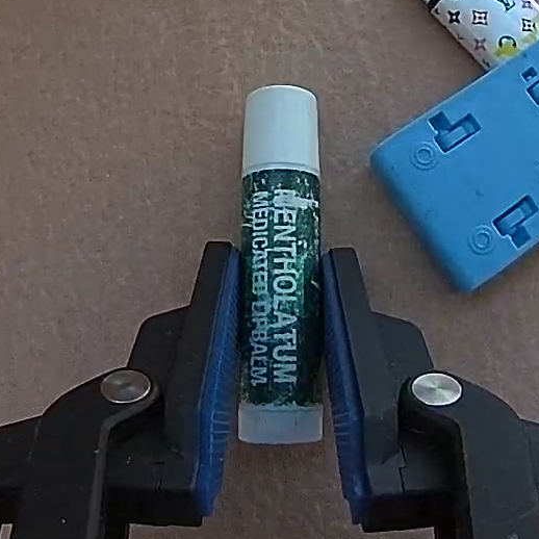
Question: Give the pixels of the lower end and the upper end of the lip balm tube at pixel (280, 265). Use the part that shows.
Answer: (279, 444) and (281, 85)

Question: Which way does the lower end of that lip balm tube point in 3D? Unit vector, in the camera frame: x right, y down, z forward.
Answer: x=-0.01, y=0.97, z=-0.24

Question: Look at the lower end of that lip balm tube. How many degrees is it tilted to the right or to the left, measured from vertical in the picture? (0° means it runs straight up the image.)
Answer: 0 deg.

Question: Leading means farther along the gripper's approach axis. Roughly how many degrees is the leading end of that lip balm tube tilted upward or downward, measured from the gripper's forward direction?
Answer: 45 deg upward.

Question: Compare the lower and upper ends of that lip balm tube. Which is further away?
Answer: The upper end.

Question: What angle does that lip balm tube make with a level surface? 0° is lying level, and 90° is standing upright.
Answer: 4 deg.

